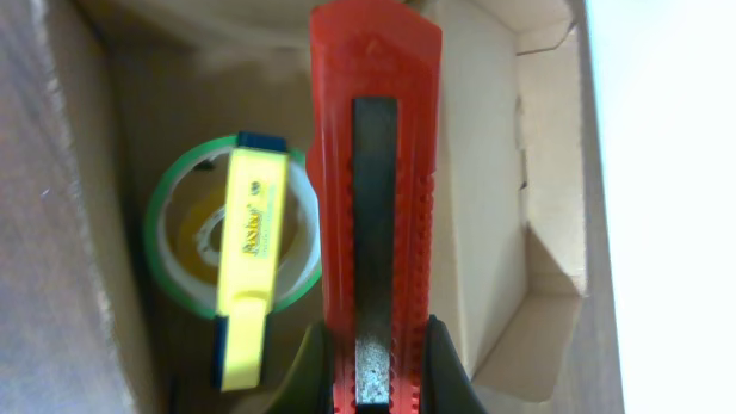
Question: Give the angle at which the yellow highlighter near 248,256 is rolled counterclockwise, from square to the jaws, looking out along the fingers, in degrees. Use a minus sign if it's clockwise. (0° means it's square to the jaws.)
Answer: -7

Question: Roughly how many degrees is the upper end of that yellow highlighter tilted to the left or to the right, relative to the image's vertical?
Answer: 7° right.

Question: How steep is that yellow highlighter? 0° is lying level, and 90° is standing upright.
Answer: 1°.

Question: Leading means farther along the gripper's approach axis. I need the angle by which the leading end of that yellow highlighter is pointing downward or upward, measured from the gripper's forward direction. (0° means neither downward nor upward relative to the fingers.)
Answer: 65° up.

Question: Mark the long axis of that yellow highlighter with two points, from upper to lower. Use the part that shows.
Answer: 263,135 and 233,390

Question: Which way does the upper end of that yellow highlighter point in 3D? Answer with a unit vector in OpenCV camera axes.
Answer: [0.12, -0.99, -0.02]

